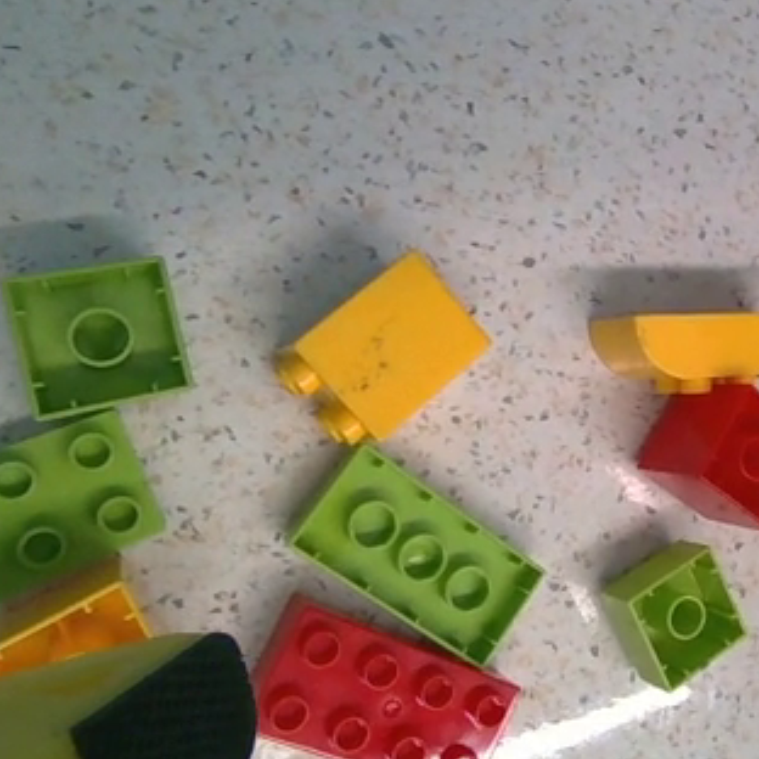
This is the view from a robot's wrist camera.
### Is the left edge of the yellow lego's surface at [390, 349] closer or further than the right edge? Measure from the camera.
Closer

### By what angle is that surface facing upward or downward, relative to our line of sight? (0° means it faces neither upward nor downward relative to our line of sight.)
3 degrees up

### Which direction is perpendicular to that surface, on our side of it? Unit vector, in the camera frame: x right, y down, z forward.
[0.20, -0.03, -0.98]

